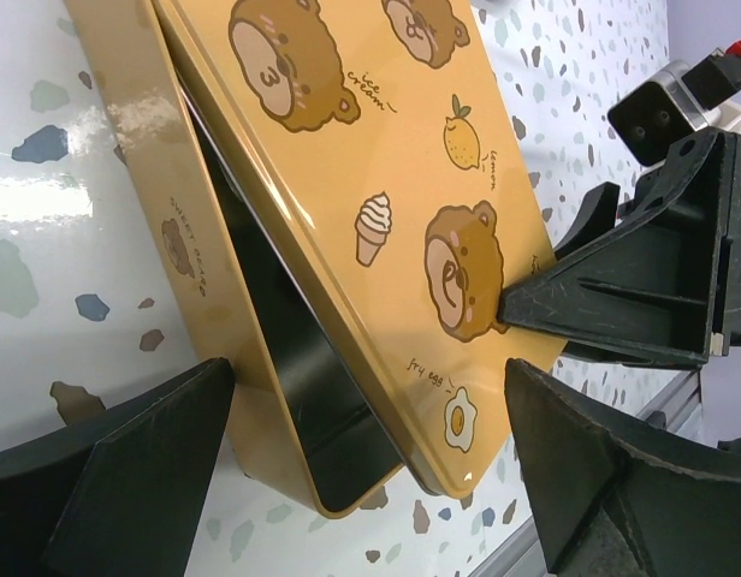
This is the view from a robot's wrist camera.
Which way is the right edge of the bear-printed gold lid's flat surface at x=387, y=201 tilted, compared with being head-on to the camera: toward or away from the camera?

away

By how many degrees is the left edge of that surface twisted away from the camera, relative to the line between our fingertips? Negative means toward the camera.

-41

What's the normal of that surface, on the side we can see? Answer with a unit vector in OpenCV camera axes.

[0.64, -0.07, -0.77]

